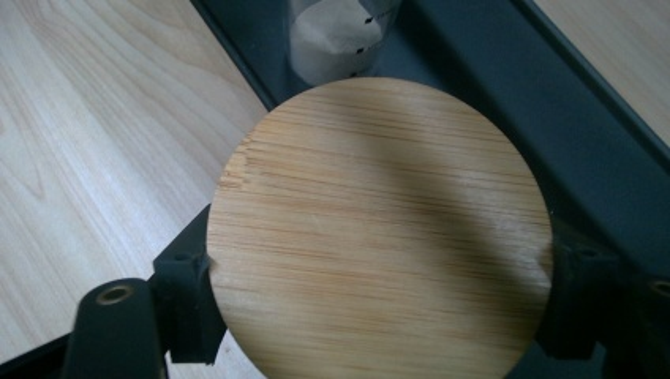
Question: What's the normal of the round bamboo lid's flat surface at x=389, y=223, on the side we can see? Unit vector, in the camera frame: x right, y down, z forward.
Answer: [0.03, -0.12, -0.99]

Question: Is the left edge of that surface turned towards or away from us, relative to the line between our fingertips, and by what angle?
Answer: towards by 1 degree

